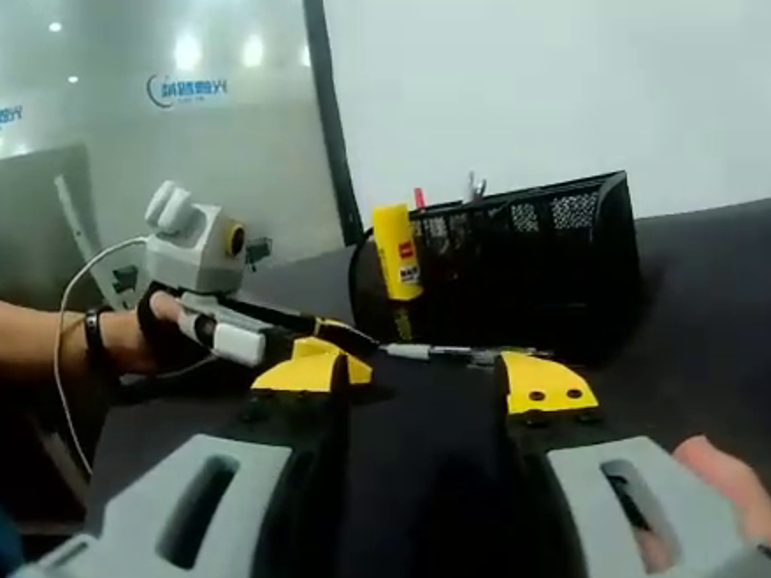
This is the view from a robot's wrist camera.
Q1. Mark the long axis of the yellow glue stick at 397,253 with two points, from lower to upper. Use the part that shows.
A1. 406,300 and 387,206

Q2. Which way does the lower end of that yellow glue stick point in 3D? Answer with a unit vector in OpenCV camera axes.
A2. x=0.20, y=0.96, z=0.21

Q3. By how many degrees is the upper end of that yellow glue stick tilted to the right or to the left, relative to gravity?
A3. 2 deg right

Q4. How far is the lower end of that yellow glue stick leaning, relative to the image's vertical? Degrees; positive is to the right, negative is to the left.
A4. 11

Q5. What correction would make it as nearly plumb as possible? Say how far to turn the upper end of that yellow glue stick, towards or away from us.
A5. Turn it 2 deg towards us

